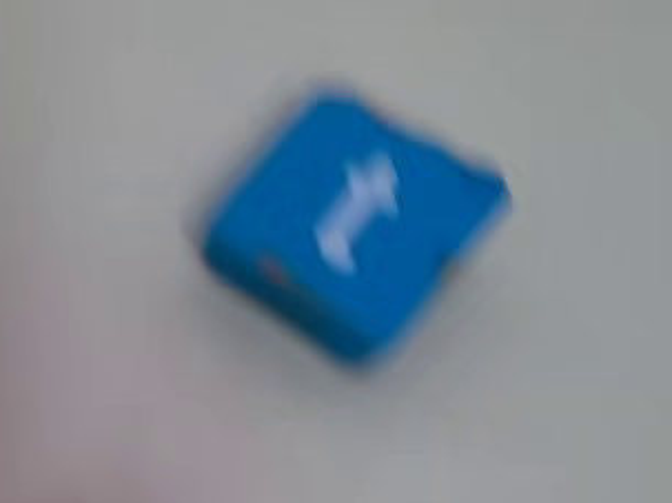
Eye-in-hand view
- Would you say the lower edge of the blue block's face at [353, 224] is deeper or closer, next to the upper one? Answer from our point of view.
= closer
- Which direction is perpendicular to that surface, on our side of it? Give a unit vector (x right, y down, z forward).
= (0.23, -0.44, -0.87)
